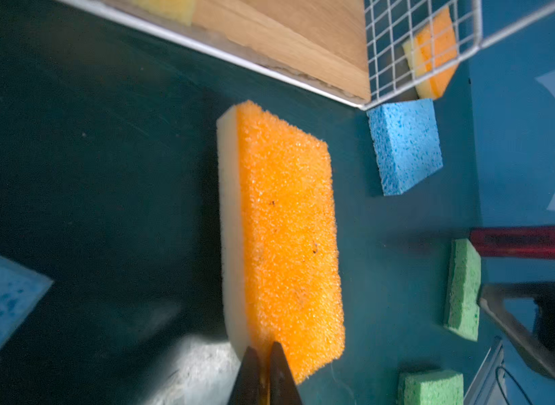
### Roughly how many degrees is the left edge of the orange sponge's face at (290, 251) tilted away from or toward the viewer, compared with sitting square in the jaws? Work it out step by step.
Normal (right, down, forward): (0.67, -0.19, -0.71)
Line between the fingertips: (1.00, 0.00, 0.08)
Result: 38 deg toward the viewer.

